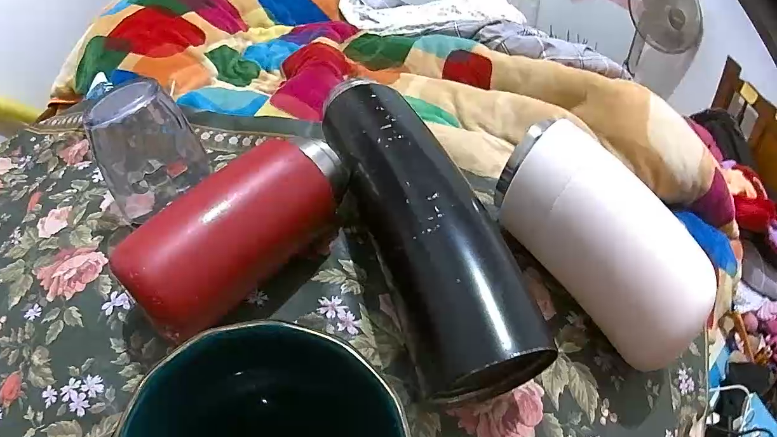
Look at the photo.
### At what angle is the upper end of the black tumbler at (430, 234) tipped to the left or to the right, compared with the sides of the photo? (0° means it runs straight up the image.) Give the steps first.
Ends: upper (341, 84); lower (496, 396)
Result: left by 26°

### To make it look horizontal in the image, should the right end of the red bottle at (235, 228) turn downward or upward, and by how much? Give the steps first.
Ends: right (334, 153); left (140, 309)
Result: turn it down by 39°

